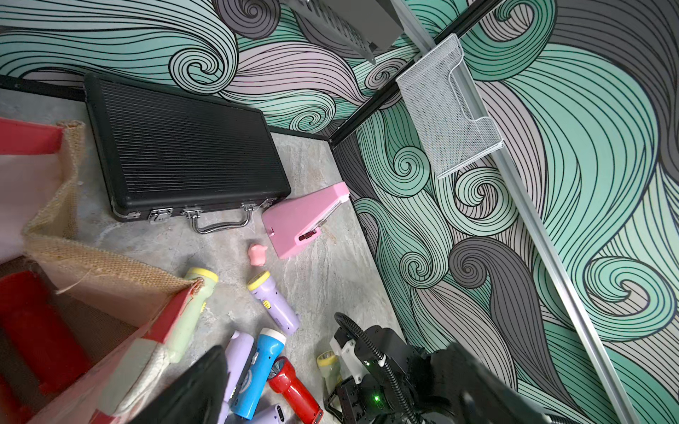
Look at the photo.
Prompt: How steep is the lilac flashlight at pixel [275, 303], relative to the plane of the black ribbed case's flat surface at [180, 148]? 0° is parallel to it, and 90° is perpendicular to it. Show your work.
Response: Ends: upper [256, 275]; lower [295, 331]
Axis, lower to upper (right, down, forward): x=-0.52, y=-0.84, z=-0.18
Other normal: x=0.67, y=-0.37, z=-0.64
Result: 5°

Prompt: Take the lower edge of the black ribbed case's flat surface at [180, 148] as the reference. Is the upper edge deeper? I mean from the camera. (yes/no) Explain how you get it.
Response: Normal (right, down, forward): x=0.67, y=-0.37, z=-0.64
Result: Yes

